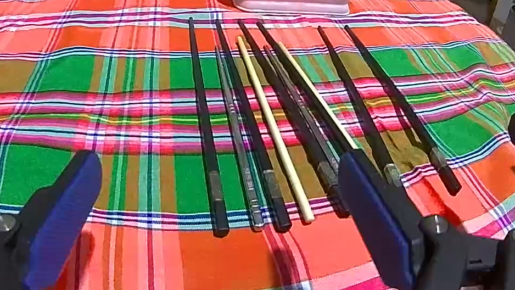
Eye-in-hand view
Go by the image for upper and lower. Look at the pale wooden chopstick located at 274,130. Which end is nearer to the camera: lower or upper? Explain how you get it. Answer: Ends: upper 237,36; lower 309,223
Axis, lower to upper (right, down, forward): (-0.24, -0.73, 0.64)
Result: the lower end
